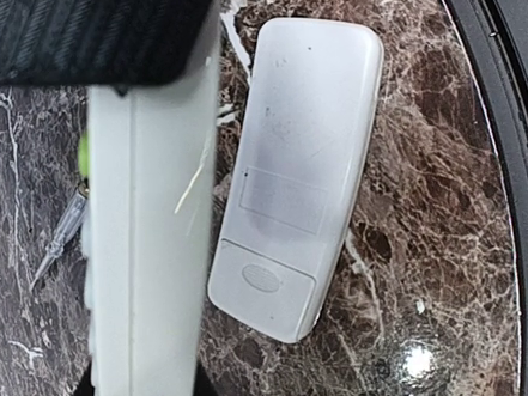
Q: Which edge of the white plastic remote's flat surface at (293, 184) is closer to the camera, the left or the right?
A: the right edge
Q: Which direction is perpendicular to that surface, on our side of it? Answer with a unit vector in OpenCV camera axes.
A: [-0.48, 0.09, -0.87]
